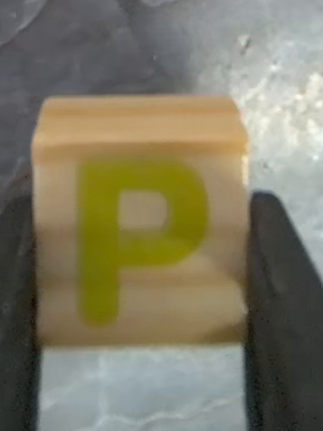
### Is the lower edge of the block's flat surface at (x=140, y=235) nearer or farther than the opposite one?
Farther

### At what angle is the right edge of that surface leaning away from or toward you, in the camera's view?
8° away

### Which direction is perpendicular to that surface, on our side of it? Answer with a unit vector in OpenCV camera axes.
x=0.14, y=0.49, z=-0.86

